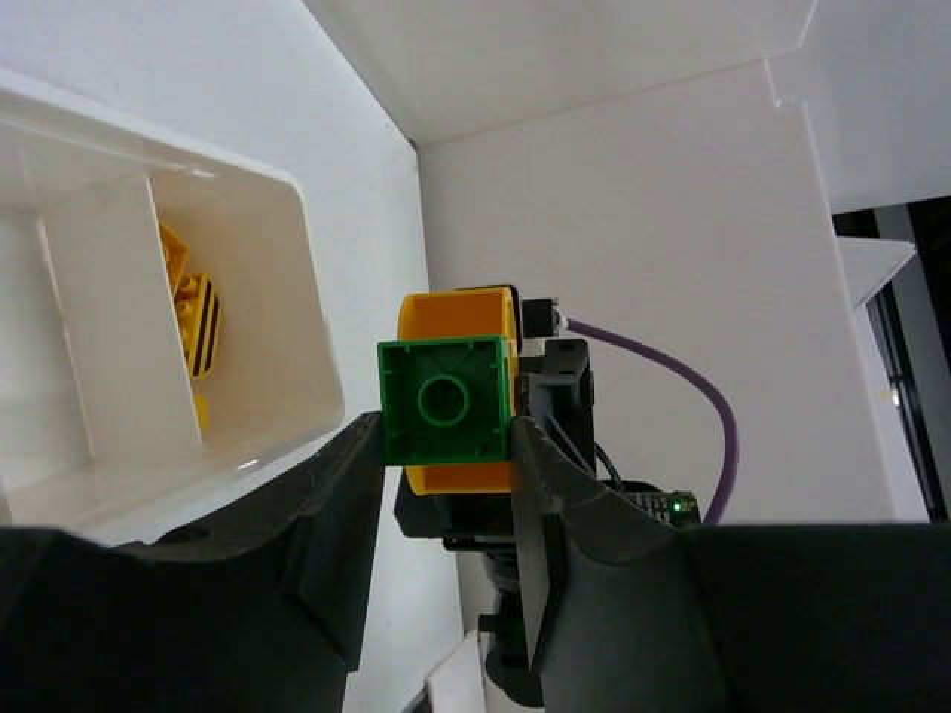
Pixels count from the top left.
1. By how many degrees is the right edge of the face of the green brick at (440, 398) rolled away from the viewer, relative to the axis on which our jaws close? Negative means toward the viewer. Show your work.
Normal (right, down, forward): x=-0.12, y=-0.06, z=-0.99
Line between the fingertips: x=1.00, y=-0.01, z=-0.01
Result: -6
